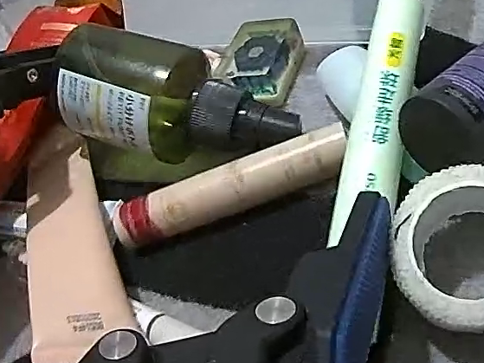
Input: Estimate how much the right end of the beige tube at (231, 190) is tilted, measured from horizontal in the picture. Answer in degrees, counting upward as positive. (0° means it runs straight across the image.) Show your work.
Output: Ends: right (347, 141); left (116, 237)
Result: 22
